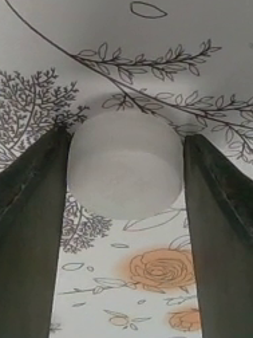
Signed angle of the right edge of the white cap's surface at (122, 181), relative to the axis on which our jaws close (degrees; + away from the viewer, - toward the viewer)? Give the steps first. Normal (right, down, forward): (-0.02, 0.63, -0.78)
Line between the fingertips: (1.00, 0.01, -0.01)
Result: 0
